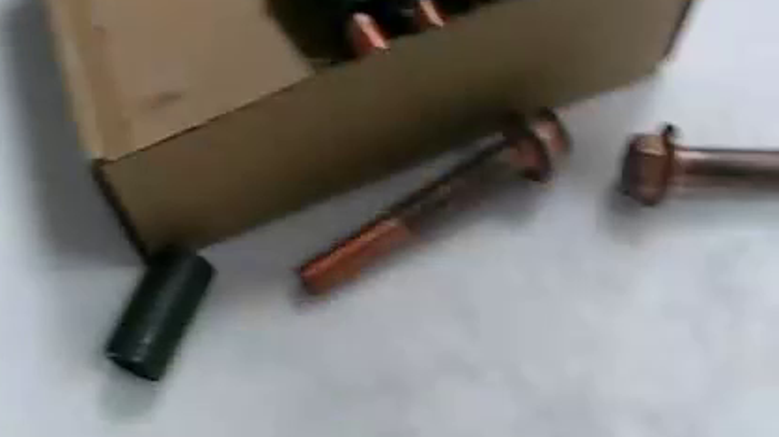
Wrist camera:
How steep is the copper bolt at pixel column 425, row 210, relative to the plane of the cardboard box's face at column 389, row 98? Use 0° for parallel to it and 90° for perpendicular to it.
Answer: 12°
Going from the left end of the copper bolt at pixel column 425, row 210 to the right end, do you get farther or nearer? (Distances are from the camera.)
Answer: farther
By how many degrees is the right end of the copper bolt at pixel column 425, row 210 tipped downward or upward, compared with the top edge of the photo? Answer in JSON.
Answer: {"direction": "up", "degrees": 33}
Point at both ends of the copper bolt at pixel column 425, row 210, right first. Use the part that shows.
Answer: column 561, row 122 and column 304, row 287
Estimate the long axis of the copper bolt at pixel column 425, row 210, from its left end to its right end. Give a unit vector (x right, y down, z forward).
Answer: [0.83, -0.53, 0.15]
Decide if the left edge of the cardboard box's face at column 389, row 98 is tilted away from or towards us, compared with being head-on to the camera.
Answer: towards
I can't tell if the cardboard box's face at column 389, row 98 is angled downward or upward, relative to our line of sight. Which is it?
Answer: down
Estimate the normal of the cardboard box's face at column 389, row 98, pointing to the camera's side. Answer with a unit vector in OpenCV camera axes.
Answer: [0.34, 0.78, -0.53]
